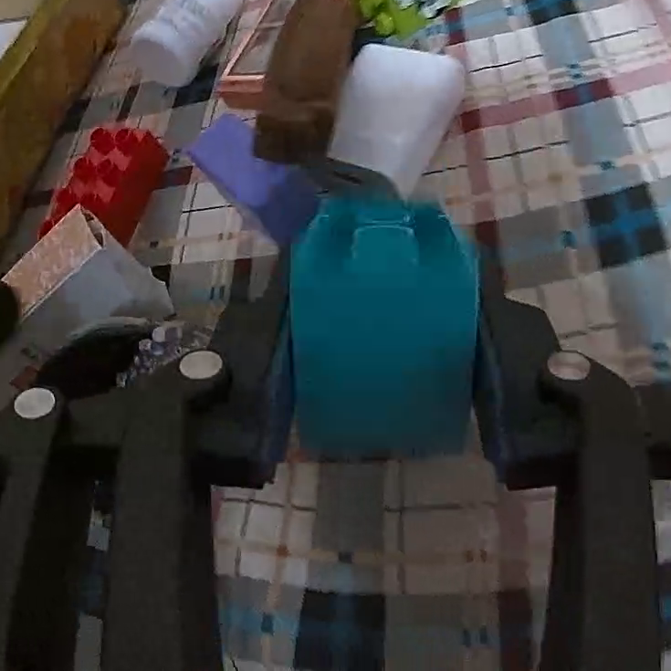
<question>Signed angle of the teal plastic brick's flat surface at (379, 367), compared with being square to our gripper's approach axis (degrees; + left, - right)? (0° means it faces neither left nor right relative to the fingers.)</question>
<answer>1</answer>
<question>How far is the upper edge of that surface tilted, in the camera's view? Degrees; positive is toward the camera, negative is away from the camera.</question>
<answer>35</answer>
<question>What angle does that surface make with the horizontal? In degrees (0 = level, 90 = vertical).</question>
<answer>54°</answer>
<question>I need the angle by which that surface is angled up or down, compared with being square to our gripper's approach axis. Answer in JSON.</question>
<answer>{"direction": "up", "degrees": 5}</answer>
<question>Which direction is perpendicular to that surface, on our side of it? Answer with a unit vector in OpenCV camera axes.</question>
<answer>[-0.09, 0.53, -0.84]</answer>
